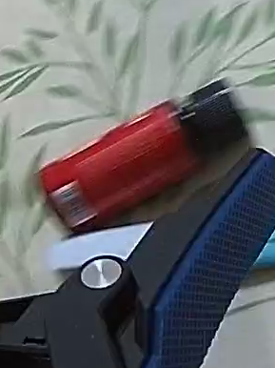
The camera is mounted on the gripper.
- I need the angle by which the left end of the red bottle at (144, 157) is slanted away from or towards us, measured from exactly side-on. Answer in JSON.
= {"direction": "away", "degrees": 8}
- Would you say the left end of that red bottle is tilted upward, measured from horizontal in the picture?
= No.
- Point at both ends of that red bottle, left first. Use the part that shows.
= (53, 209) and (237, 105)
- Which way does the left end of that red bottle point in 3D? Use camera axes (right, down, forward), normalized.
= (-0.86, 0.48, 0.17)
